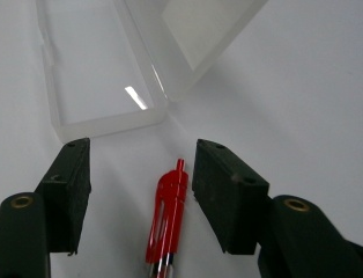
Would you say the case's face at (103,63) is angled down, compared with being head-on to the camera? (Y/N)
N

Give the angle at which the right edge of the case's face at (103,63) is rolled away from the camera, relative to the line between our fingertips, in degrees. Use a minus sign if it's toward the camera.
0

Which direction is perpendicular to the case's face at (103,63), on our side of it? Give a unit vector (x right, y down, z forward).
[0.21, -0.51, -0.84]

